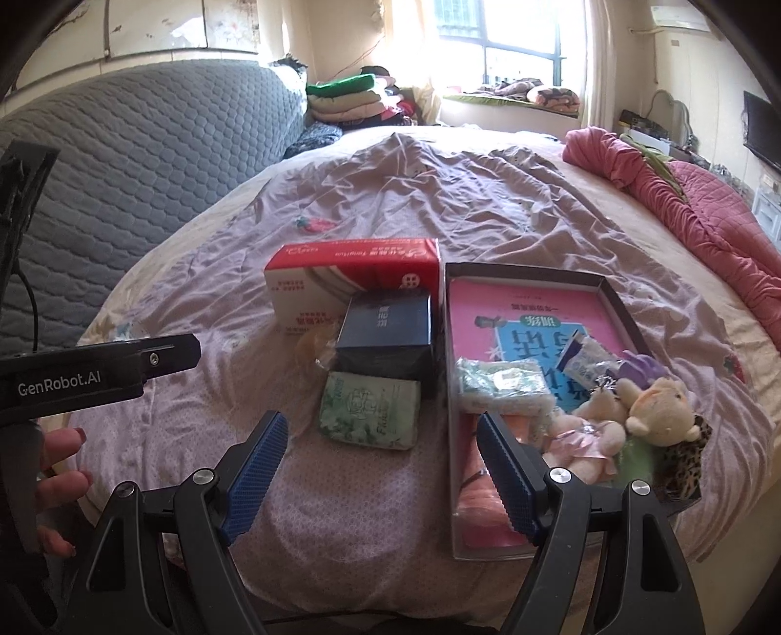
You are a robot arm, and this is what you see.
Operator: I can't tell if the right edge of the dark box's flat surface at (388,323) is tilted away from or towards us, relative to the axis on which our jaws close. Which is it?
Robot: towards us
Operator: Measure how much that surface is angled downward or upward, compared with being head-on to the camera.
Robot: 49 degrees upward
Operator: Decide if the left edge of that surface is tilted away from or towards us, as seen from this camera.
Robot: away from us
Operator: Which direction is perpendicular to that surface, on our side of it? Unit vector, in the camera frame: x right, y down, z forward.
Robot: (-0.14, -0.76, -0.64)
